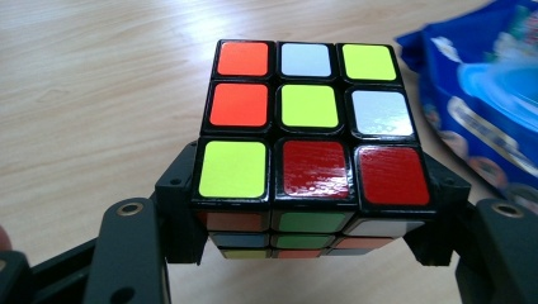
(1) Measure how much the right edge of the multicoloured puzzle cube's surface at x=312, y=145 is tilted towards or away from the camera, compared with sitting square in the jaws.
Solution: Away from the camera by 1 degree
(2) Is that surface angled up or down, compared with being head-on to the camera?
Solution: Up
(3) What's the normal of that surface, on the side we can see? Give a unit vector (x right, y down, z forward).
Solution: [0.01, -0.45, -0.89]
